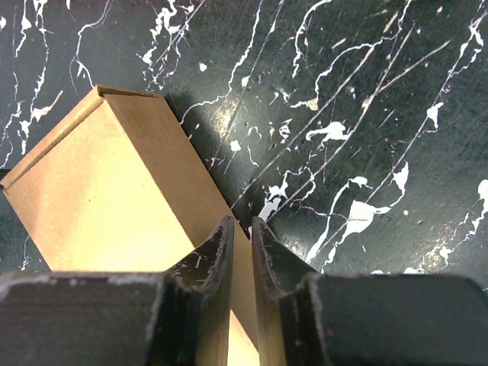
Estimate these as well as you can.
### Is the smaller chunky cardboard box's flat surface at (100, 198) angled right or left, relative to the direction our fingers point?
left

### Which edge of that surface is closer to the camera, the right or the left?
right

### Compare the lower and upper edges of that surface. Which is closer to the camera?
upper

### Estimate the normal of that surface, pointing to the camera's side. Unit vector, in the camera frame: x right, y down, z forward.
[-0.29, 0.25, -0.92]

